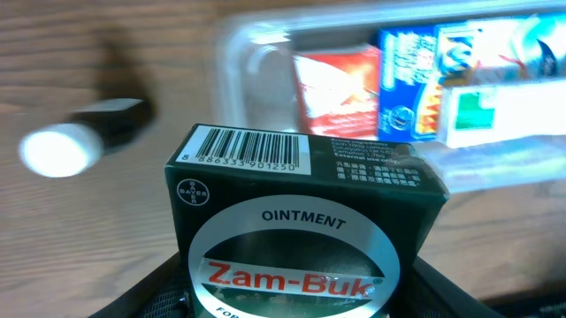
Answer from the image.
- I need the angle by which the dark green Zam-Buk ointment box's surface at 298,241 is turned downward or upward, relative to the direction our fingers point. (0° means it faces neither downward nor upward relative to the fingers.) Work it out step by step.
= Normal (right, down, forward): x=-0.04, y=0.45, z=-0.89
Fingers: x=0.01, y=-0.44, z=0.90
Result: Down by 1 degree
